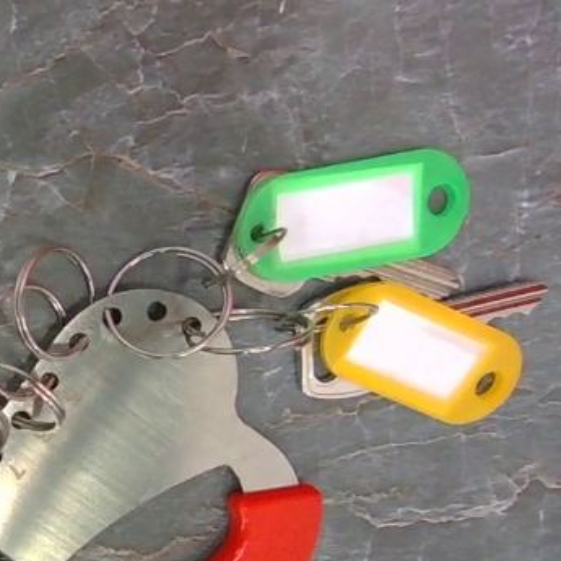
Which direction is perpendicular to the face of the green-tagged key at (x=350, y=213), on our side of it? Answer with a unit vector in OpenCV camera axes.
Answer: [0.51, 0.11, -0.85]
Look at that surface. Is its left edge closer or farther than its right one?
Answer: Closer
